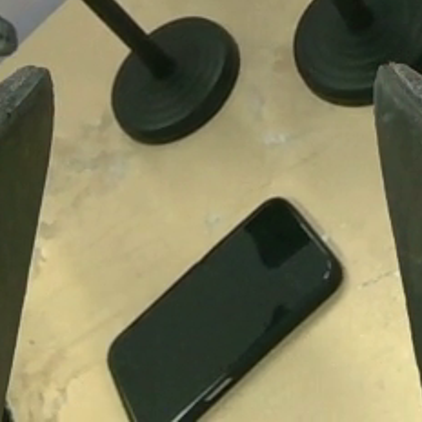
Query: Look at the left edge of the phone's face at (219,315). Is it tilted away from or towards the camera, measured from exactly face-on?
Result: away
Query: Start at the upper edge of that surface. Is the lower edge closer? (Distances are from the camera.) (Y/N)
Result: Y
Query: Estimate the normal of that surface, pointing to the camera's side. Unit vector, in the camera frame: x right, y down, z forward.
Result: [-0.50, -0.43, -0.75]
